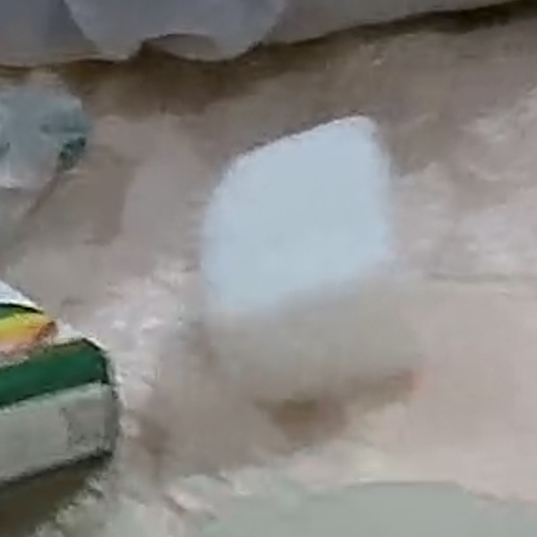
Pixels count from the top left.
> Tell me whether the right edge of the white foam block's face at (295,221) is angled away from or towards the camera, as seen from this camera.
towards
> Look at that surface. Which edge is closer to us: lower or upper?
lower
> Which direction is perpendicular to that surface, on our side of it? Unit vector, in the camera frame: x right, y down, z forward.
[-0.35, -0.68, -0.64]
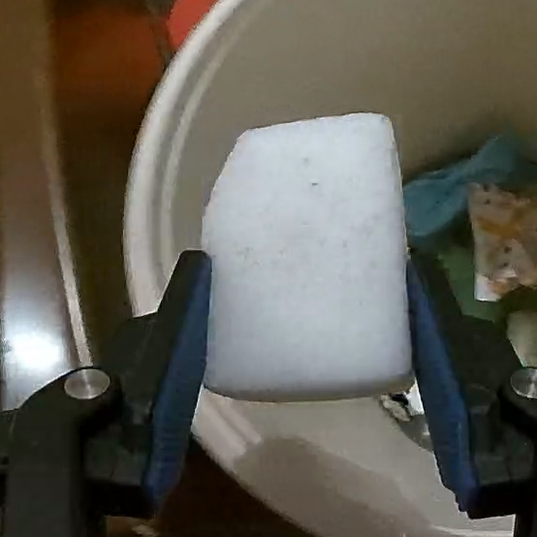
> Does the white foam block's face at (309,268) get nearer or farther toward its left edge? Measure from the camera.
farther
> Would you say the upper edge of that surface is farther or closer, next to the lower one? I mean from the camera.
farther
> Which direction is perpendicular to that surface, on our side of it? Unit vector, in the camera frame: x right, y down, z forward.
[-0.31, -0.30, -0.90]
